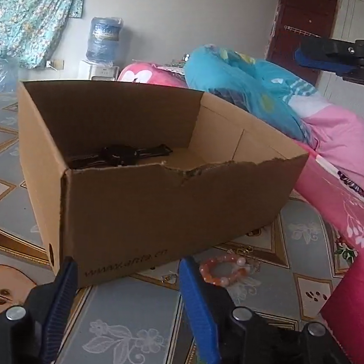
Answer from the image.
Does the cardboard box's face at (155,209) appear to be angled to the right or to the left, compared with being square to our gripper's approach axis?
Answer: right
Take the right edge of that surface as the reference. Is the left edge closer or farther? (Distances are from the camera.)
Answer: closer
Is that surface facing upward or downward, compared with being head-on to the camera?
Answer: down
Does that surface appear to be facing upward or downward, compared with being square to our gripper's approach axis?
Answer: down
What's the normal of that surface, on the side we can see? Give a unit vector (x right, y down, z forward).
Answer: x=0.56, y=0.57, z=-0.60
